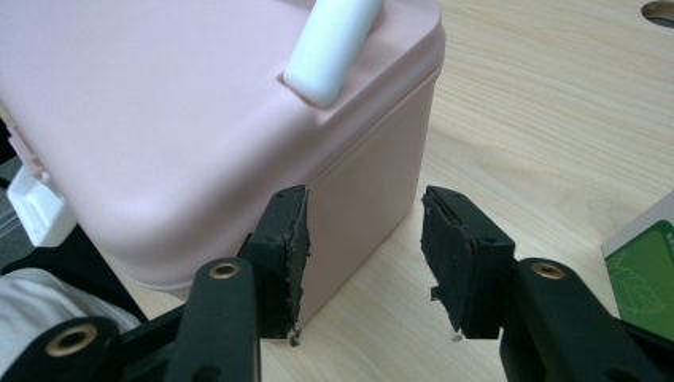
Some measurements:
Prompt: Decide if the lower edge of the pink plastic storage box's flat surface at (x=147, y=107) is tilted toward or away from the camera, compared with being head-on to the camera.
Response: Toward.

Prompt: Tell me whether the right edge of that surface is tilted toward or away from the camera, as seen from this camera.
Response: Toward.

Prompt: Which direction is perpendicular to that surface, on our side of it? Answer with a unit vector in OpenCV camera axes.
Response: x=-0.09, y=-0.49, z=-0.86

